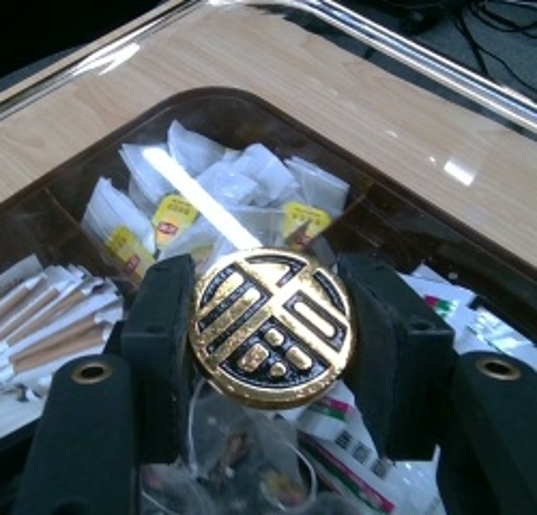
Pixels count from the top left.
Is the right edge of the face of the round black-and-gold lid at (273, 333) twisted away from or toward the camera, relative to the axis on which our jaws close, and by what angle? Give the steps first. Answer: Normal (right, down, forward): [0.01, -0.51, -0.86]
Line between the fingertips: [1.00, 0.01, 0.10]
Result: 4° toward the camera
